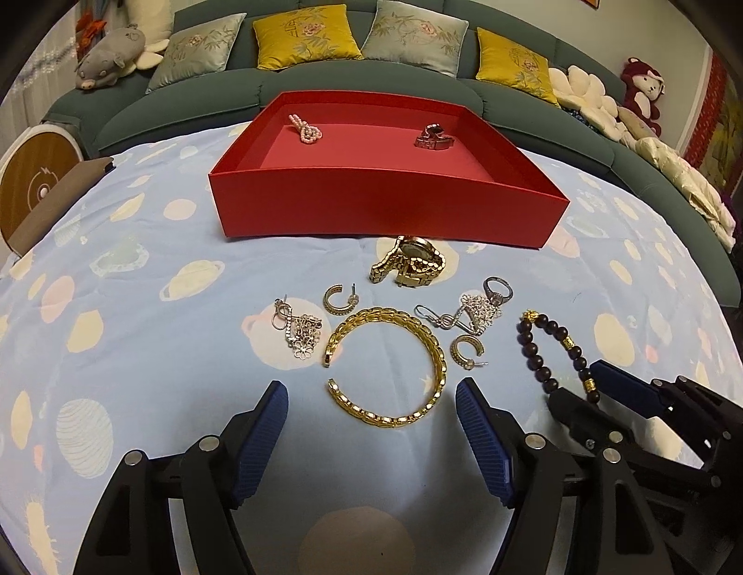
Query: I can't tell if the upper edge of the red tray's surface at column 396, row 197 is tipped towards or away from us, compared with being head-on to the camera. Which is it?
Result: towards
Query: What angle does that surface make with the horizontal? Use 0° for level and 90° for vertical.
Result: 89°
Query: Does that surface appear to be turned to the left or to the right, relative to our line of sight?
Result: right
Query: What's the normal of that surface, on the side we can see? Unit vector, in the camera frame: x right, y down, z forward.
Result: (0.07, 0.79, -0.61)
